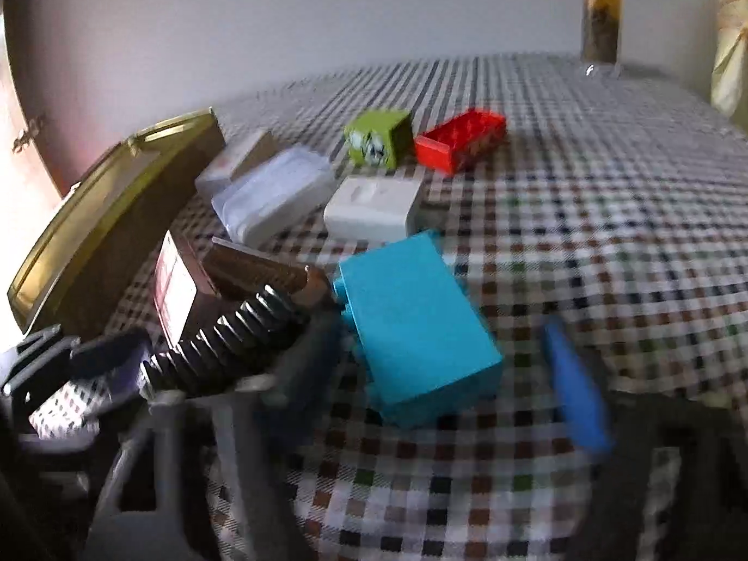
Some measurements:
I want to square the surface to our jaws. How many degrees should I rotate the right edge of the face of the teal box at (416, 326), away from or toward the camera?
turn it 6 degrees away from the camera

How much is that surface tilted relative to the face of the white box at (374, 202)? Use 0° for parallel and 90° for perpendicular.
2 degrees

